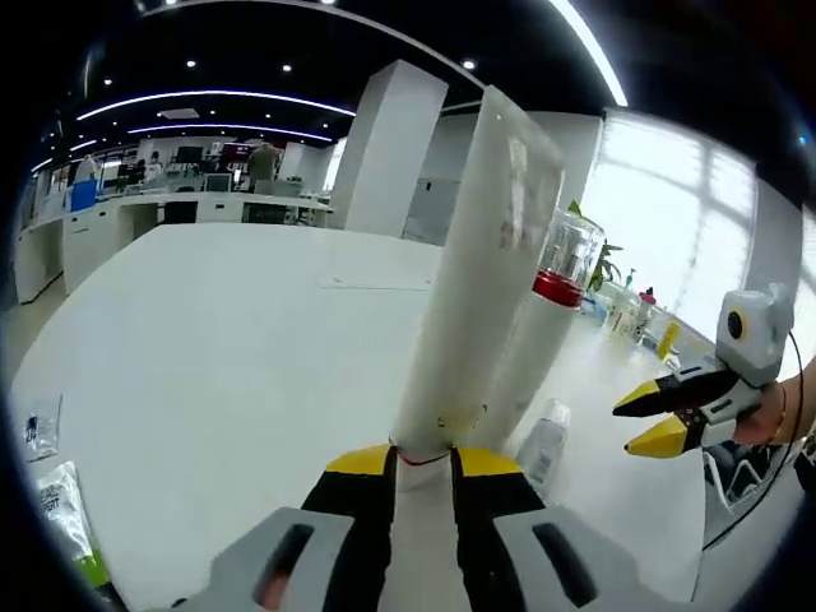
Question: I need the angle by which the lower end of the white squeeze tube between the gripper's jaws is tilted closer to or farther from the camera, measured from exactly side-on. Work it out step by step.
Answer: Ends: lower [415, 464]; upper [530, 96]
Axis, upper to lower (right, down, forward): (-0.22, 0.92, 0.33)
Result: Farther from the camera by 17°

